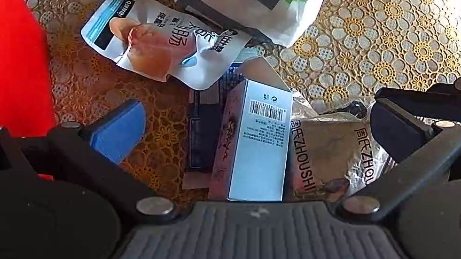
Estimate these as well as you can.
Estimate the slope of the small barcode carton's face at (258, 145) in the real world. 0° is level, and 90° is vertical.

14 deg

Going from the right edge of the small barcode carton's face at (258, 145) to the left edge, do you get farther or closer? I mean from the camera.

Closer

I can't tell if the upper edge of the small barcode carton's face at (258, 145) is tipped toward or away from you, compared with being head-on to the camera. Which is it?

Away

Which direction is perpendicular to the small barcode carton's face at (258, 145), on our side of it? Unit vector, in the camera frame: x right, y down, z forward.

[0.33, -0.25, -0.91]

